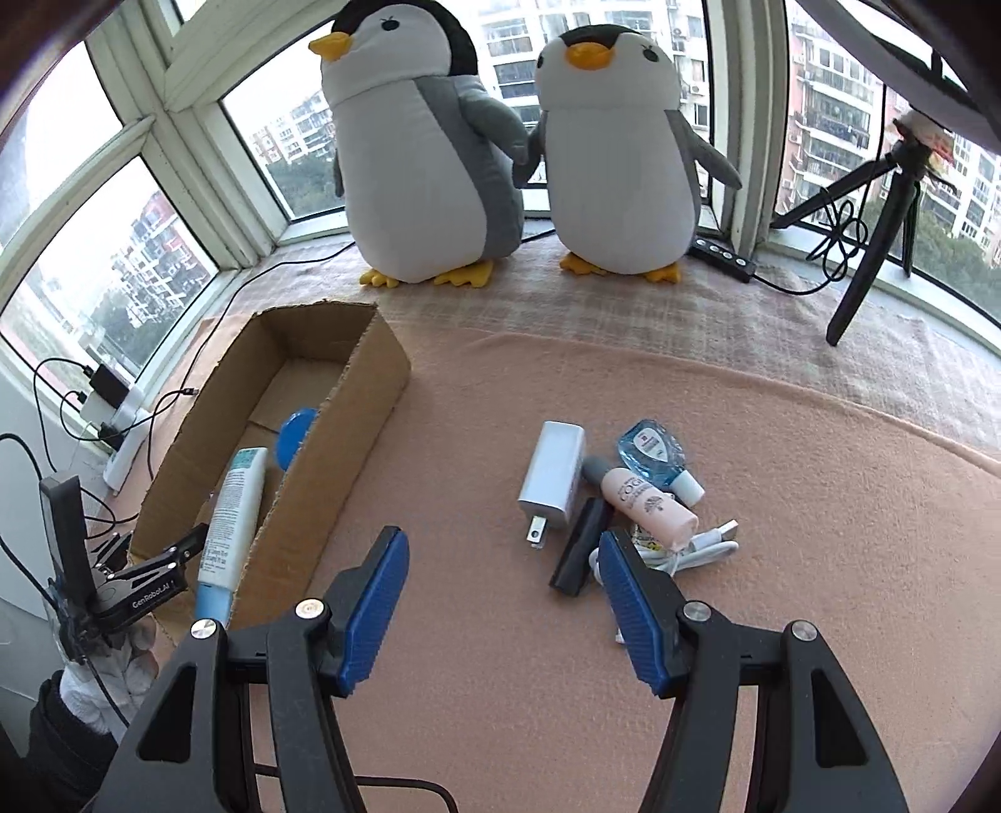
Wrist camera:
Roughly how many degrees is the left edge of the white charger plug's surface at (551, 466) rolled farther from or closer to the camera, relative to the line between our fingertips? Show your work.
Normal (right, down, forward): [-0.20, -0.56, -0.80]
Line between the fingertips: [1.00, 0.00, 0.00]
Result: 11° farther
